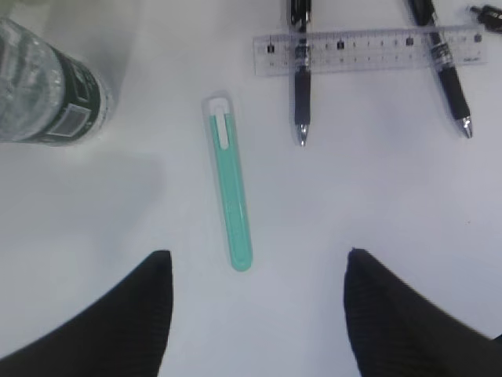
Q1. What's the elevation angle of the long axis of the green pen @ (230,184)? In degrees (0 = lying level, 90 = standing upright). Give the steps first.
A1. Ends: upper (217,97); lower (244,271)
Axis, lower to upper (right, down, forward): x=-0.15, y=-0.99, z=-0.05
Up: x=0.02, y=0.06, z=-1.00
Result: 1 deg

